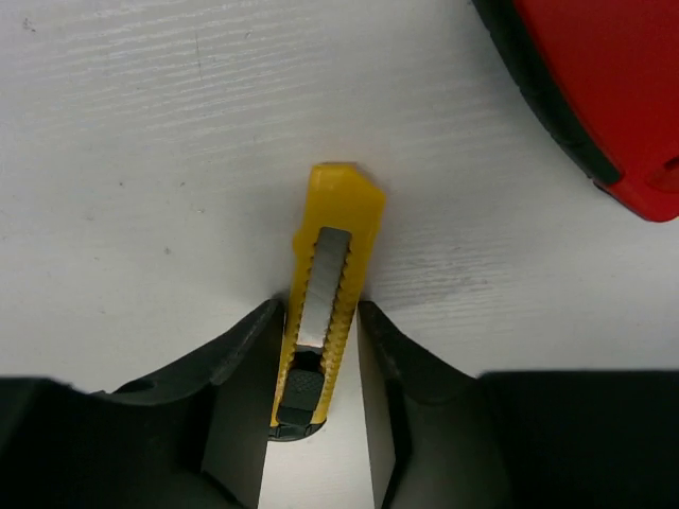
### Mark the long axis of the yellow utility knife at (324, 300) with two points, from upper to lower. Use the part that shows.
(353, 164) and (293, 443)

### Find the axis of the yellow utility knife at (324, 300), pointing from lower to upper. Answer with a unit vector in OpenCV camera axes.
x=0.19, y=-0.85, z=-0.48

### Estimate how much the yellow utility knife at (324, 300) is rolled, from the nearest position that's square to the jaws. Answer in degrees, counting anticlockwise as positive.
-11

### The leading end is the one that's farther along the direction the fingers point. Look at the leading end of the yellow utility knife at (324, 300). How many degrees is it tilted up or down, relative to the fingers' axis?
up by 70°

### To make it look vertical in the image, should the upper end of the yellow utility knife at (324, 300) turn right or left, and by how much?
turn it left by 12°

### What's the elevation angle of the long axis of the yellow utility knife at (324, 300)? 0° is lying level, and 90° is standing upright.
4°

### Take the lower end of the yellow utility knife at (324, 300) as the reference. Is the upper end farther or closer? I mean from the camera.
closer

